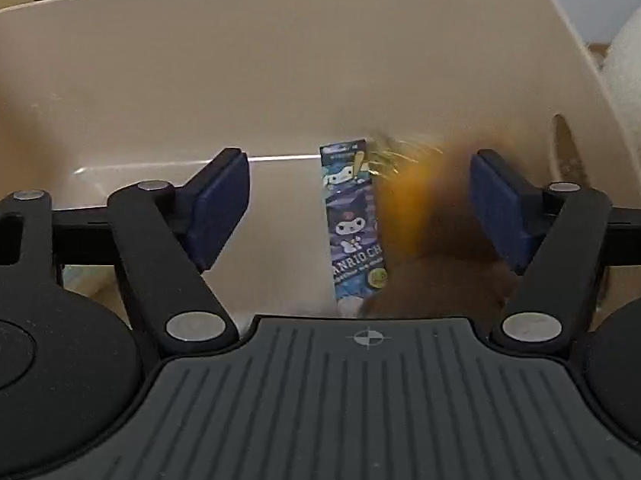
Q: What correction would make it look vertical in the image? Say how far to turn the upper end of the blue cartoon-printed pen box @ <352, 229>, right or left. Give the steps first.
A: Ends: upper <341, 141>; lower <364, 315>
Result: turn it right by 7°
